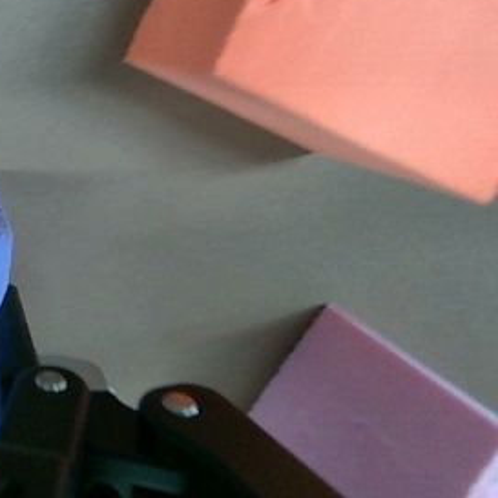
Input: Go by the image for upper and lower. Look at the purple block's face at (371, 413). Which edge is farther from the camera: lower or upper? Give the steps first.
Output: Normal (right, down, forward): (-0.70, -0.46, -0.54)
Result: the upper edge
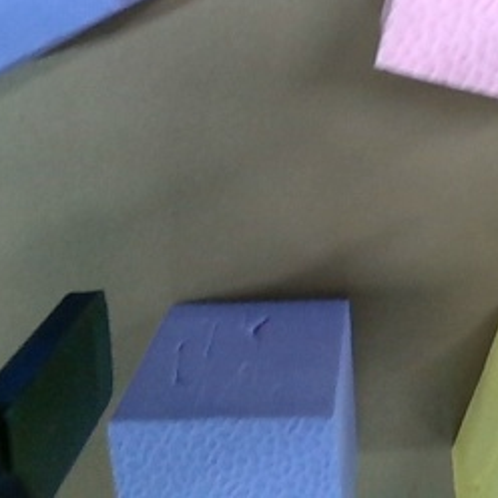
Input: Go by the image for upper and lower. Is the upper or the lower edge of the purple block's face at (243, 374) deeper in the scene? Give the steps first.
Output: Normal (right, down, forward): (-0.11, -0.88, -0.46)
Result: the upper edge
